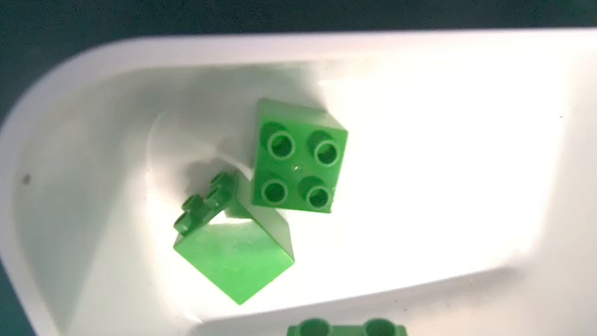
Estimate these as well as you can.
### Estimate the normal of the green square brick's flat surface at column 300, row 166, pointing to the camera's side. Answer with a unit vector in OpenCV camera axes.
x=0.06, y=0.37, z=-0.93

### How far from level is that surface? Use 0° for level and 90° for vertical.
2 degrees

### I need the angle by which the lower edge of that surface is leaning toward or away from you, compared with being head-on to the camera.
21 degrees away

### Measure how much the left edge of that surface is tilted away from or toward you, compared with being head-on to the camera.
4 degrees toward

